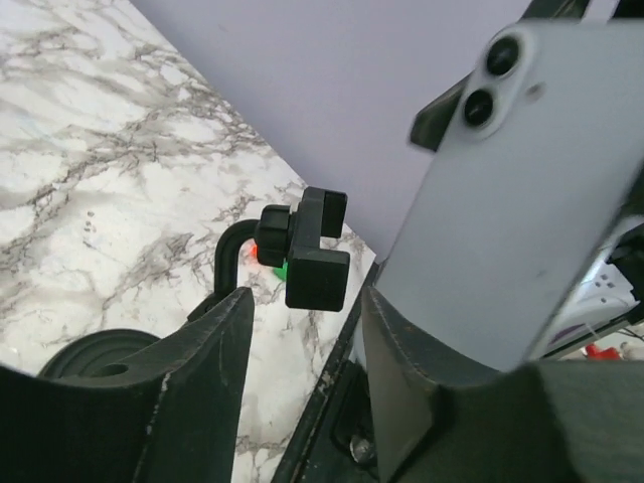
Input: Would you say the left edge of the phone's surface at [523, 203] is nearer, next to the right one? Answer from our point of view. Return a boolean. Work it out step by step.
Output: Normal (right, down, forward): (-0.82, -0.09, -0.57)
Result: false
